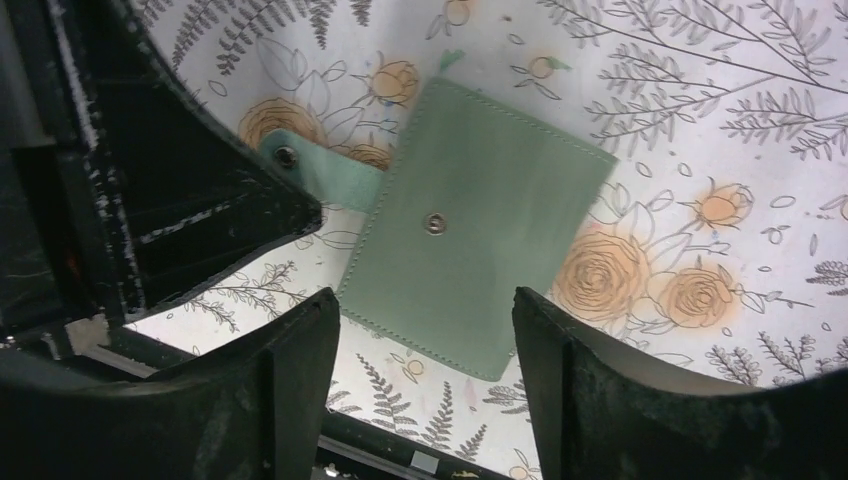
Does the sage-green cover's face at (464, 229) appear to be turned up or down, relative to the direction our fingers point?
up

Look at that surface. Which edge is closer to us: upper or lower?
upper

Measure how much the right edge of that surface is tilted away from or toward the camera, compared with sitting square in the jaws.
7° toward

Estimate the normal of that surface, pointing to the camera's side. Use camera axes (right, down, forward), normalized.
(-0.13, 0.18, -0.97)

